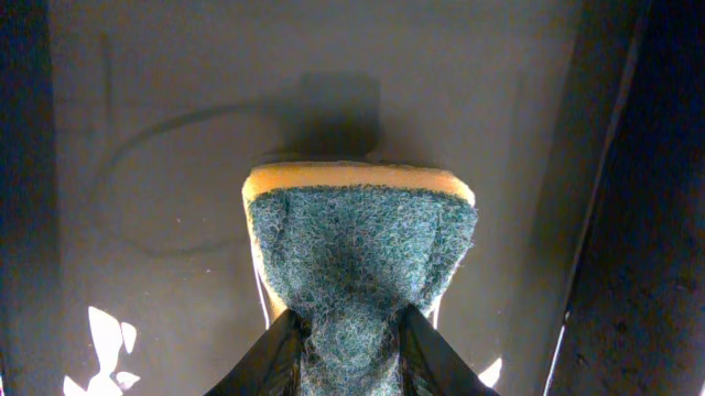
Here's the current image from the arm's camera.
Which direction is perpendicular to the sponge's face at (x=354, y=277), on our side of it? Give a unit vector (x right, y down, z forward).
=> x=0.04, y=0.22, z=-0.97
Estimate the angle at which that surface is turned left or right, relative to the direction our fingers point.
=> right by 3 degrees
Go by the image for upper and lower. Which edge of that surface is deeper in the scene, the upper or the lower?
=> the lower edge
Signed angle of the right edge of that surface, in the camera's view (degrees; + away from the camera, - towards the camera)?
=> 3
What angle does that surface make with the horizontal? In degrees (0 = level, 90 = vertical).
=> 1 degree
